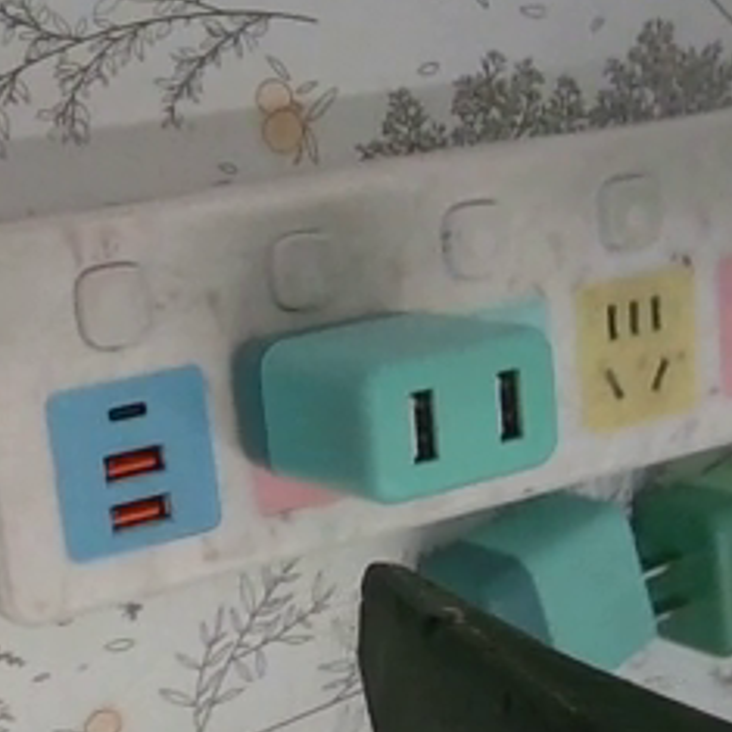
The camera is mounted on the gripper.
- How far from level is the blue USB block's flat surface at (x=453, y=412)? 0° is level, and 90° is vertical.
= 2°
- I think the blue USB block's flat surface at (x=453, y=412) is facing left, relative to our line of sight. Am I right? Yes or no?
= no
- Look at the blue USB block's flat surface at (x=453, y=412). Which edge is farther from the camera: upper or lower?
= lower
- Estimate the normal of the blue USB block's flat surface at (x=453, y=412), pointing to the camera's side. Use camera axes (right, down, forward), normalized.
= (0.58, 0.11, -0.81)
